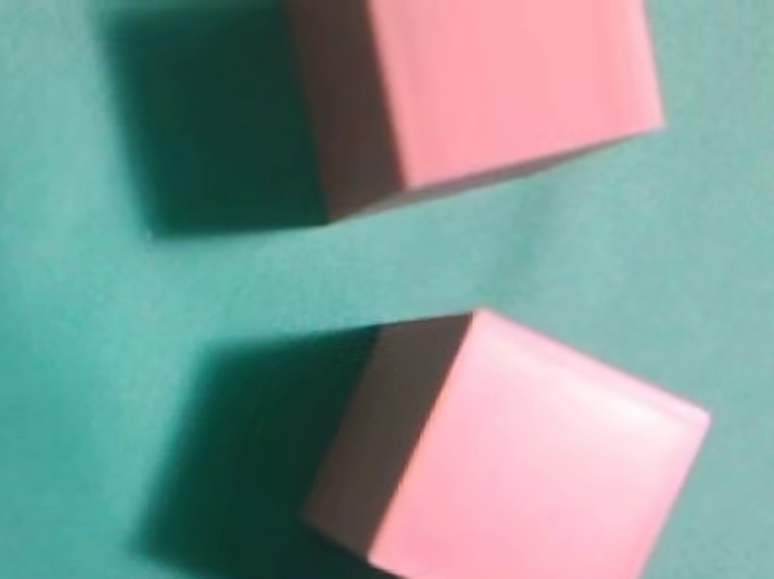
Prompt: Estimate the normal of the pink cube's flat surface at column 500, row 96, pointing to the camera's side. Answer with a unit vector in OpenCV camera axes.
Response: [0.33, -0.05, -0.94]

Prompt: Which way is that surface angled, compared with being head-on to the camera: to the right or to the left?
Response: To the right

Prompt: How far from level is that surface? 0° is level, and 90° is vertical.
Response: 0°

